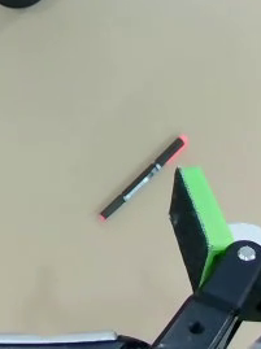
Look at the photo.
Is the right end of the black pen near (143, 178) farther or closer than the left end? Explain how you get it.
Ends: right (185, 137); left (100, 218)
Axis, left to right (right, down, forward): [0.71, -0.67, 0.23]
Result: Farther.
